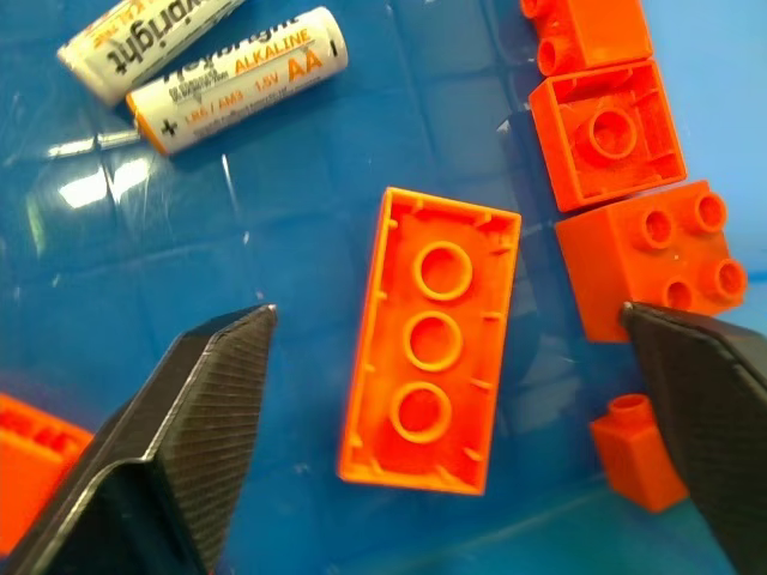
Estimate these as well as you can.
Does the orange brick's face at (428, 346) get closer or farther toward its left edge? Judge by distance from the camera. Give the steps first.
Normal (right, down, forward): x=0.16, y=-0.13, z=-0.98
Result: closer

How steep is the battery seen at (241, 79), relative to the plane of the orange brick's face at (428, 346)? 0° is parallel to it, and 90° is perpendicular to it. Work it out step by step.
Ends: left (140, 130); right (340, 30)
Axis, right to left (right, down, forward): x=-0.85, y=0.50, z=-0.14
Other normal: x=0.16, y=-0.13, z=-0.98
Result: 4°

